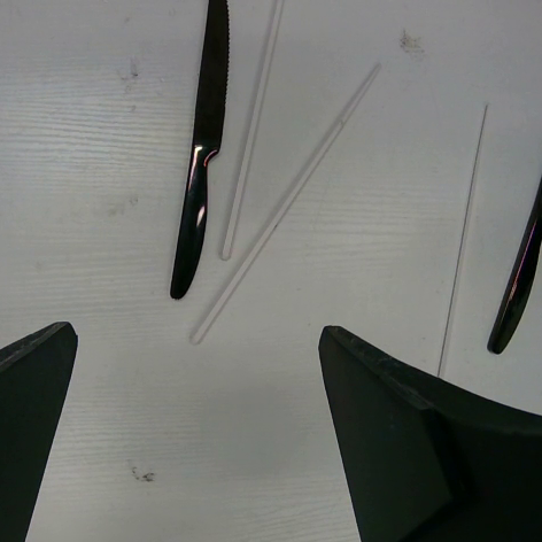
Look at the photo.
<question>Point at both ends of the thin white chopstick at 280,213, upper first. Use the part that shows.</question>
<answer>378,64 and 193,343</answer>
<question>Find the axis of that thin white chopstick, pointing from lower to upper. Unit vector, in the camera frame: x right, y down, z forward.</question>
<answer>[0.55, -0.83, 0.11]</answer>
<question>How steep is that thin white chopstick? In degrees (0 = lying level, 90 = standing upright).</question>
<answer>1°.</answer>
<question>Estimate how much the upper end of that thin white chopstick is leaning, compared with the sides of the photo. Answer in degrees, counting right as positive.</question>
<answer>34</answer>
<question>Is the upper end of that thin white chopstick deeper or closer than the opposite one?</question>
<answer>Deeper.</answer>
